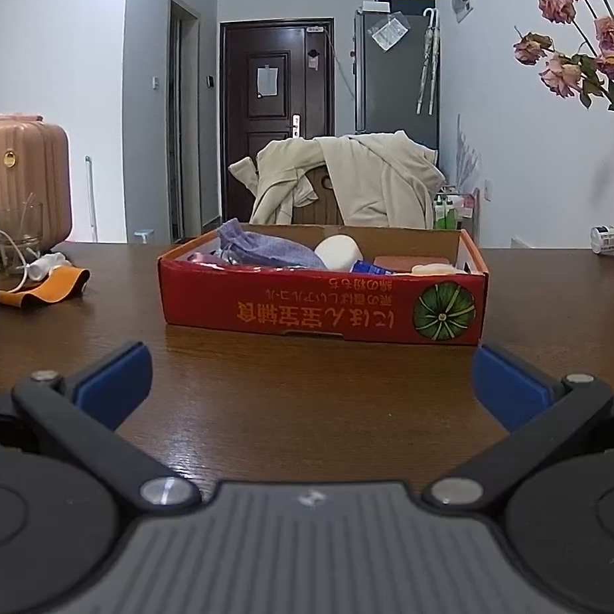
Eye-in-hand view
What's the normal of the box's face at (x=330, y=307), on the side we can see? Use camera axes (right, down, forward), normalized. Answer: [-0.21, 0.38, -0.90]
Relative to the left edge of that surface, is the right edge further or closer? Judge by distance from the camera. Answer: Closer
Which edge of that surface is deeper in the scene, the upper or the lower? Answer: Lower
